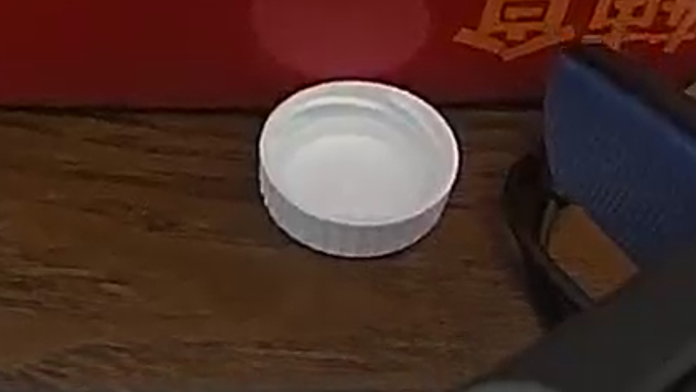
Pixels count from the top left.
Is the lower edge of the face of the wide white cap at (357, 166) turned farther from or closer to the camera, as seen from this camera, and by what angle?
Closer by 39°
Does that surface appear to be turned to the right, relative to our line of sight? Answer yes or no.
Yes
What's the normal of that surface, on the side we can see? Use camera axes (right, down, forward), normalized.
x=0.13, y=-0.60, z=-0.79
